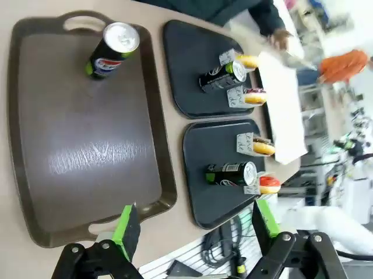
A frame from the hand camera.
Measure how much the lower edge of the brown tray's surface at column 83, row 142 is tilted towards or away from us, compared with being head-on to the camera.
Towards by 6 deg.
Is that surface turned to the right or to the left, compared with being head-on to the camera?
Right.
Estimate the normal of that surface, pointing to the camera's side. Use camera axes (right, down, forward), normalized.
x=0.64, y=-0.11, z=-0.76
